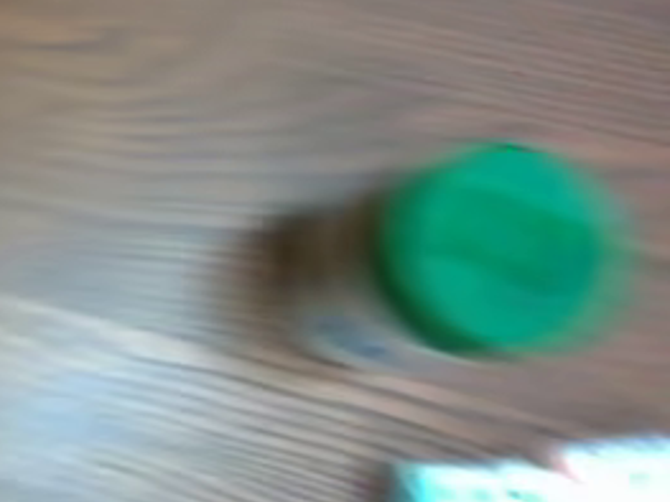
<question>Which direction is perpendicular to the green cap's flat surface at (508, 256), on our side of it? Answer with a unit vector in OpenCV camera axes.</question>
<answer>[0.48, -0.18, -0.86]</answer>
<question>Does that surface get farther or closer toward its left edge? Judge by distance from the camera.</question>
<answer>closer</answer>
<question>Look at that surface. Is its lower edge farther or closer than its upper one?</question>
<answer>closer</answer>
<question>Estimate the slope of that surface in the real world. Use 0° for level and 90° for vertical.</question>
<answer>1°</answer>
